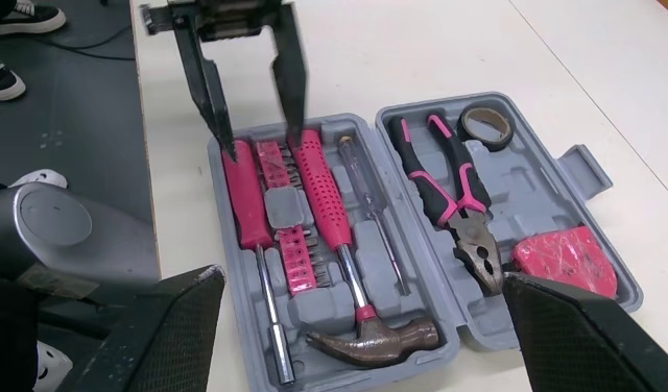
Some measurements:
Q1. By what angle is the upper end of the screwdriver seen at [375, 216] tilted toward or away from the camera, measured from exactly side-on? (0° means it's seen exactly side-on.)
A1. away by 32°

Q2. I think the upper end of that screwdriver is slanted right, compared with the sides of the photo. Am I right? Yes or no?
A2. no

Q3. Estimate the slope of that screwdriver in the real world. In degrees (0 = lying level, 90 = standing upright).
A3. 2°

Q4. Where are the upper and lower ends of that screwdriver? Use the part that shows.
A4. [341, 137] and [408, 294]

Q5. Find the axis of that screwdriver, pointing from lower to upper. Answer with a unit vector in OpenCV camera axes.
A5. (-0.29, -0.76, 0.58)

